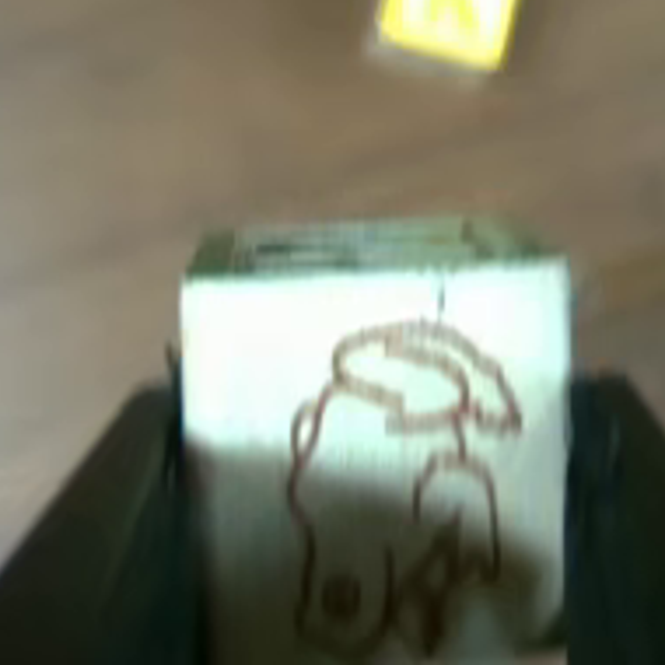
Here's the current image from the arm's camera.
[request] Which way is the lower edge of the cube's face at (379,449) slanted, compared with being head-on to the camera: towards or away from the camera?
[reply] away
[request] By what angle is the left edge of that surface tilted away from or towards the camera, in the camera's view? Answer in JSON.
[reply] {"direction": "towards", "degrees": 6}
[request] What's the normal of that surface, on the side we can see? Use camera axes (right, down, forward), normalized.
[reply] (0.06, 0.26, -0.96)
